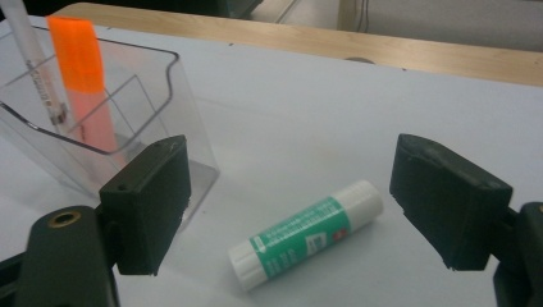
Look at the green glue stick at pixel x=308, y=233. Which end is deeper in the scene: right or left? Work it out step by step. Ends: right x=379, y=193; left x=236, y=273
Axis, left to right (right, down, forward): [0.88, -0.41, 0.25]
Result: Right
